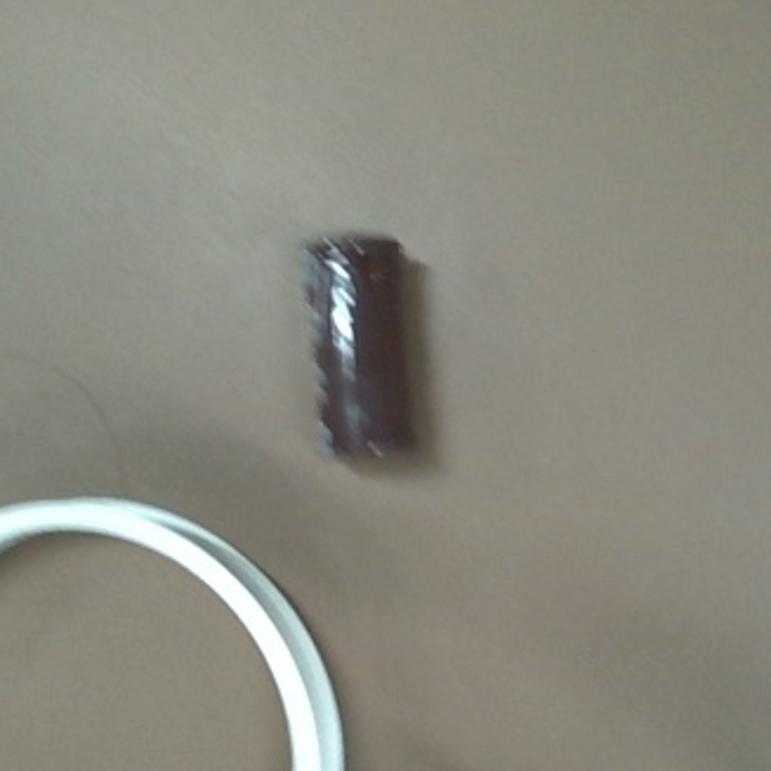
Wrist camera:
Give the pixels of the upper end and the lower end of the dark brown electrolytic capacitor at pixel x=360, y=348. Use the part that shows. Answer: x=348, y=235 and x=372, y=457
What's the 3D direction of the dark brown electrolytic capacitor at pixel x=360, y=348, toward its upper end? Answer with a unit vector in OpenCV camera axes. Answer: [-0.11, -0.99, 0.11]
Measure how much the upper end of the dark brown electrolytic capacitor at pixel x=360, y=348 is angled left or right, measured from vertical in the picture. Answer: 6° left
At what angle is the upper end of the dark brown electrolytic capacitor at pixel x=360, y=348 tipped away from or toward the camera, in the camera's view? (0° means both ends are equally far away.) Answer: 9° away from the camera
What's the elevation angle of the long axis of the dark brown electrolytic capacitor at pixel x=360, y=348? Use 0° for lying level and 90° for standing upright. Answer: 1°
